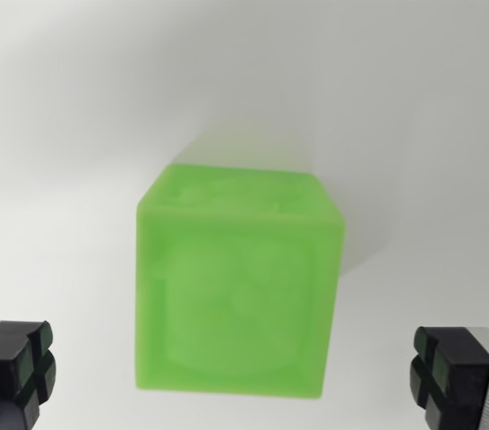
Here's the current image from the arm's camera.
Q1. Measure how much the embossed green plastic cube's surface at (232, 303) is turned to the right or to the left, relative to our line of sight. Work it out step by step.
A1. Normal (right, down, forward): (-0.02, 0.26, -0.97)
Result: Left by 3 degrees.

